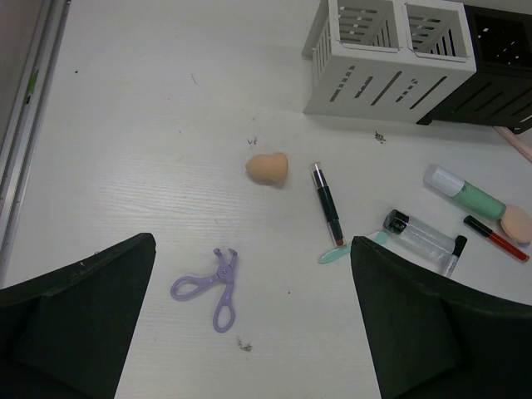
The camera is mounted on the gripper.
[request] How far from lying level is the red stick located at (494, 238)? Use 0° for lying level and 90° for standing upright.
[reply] 1°
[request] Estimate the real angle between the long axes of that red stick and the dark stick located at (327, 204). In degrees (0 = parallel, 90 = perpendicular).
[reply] 40°
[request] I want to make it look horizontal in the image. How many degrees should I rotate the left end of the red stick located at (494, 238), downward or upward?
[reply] Turn it down by 35°
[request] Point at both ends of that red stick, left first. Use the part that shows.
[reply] (465, 217) and (527, 260)
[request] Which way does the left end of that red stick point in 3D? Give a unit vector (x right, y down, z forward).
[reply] [-0.81, -0.58, 0.04]
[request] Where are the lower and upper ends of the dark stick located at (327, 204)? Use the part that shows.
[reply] (340, 246) and (314, 163)
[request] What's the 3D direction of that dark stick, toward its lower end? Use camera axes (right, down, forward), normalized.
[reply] [0.26, 0.94, -0.24]
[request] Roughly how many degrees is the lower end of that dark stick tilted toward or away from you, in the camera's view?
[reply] Toward by 10°
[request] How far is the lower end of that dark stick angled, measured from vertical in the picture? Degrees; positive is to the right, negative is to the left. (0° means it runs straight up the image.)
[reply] 18
